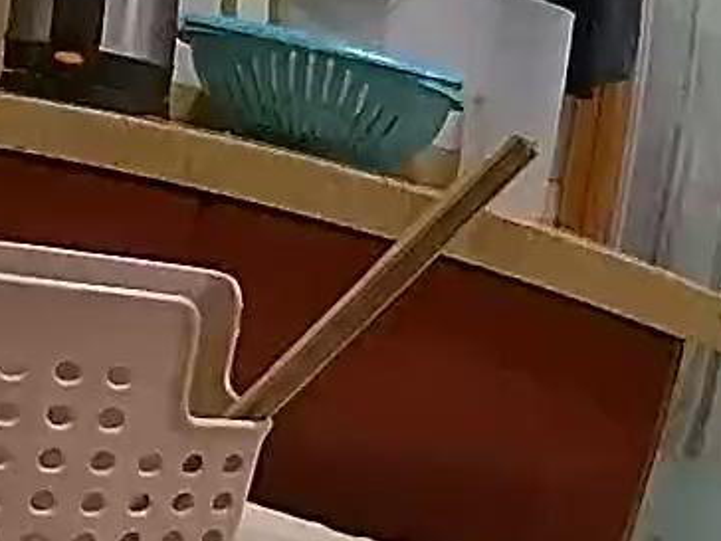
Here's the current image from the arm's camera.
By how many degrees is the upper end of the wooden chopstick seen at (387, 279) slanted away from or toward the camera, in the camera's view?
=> Toward by 13°.
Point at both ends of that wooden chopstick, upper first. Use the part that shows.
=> (523, 136) and (244, 419)
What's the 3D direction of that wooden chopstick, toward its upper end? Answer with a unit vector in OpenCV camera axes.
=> [0.70, -0.68, -0.23]
